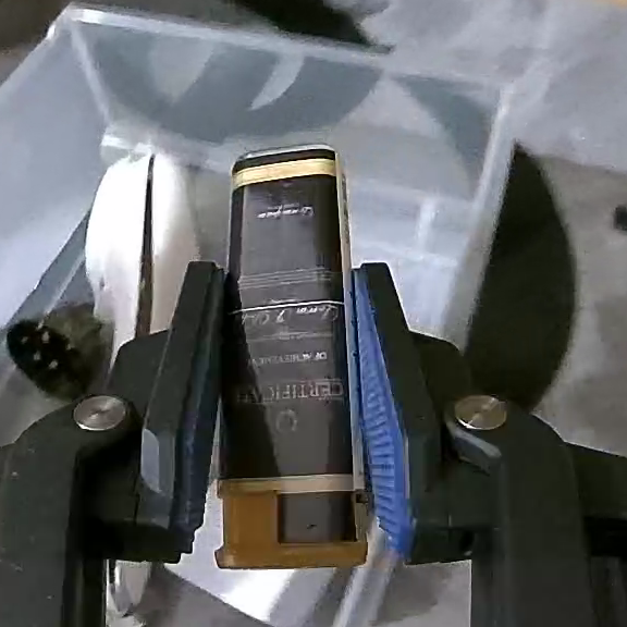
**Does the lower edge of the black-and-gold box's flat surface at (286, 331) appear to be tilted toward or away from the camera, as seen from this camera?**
toward the camera

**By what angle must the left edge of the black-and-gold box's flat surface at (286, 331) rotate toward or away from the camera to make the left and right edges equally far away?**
turn it toward the camera by 11 deg

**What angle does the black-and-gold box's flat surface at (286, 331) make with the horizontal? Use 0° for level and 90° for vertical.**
7 deg

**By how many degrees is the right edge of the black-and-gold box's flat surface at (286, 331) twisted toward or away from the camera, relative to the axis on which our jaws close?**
toward the camera by 11 deg

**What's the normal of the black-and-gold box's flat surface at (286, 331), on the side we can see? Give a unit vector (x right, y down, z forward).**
[-0.15, -0.37, -0.92]

